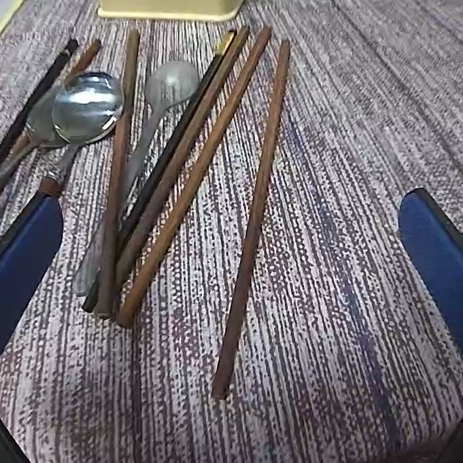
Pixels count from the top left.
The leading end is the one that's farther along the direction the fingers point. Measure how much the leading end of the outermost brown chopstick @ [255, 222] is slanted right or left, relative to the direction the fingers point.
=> right by 12°
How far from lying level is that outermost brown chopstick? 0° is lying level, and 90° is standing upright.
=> 0°
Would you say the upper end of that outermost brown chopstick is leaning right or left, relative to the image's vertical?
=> right
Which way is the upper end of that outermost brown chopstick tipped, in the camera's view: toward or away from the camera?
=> away from the camera
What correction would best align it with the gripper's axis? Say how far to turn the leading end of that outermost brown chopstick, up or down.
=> turn it down by 19°
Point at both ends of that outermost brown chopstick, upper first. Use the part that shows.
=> [286, 40] and [217, 398]
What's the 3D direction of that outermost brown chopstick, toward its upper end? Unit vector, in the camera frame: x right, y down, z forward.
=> (0.19, -0.80, 0.56)
